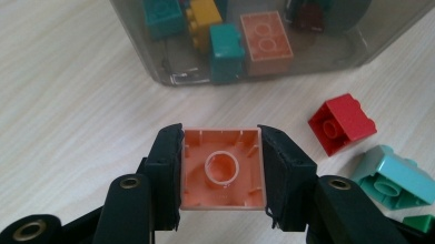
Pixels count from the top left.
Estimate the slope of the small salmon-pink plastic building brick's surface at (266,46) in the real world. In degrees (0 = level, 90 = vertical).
86°
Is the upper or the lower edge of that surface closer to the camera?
upper
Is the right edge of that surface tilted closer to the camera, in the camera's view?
no
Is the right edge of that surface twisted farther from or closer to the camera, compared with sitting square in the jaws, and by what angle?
6° farther
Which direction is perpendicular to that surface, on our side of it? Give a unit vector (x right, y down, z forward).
(0.12, 0.92, -0.37)
